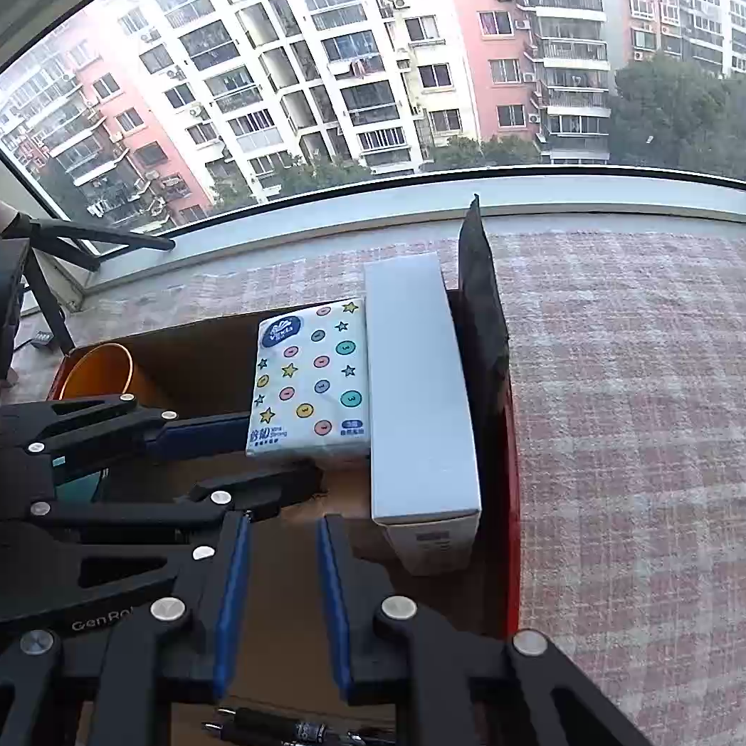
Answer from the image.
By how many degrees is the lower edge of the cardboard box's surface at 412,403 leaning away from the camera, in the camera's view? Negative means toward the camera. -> -29
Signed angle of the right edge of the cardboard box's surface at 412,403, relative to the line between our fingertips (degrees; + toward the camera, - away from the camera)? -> 22
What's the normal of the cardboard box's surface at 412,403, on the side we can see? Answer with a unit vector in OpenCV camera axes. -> (-0.20, -0.54, -0.82)
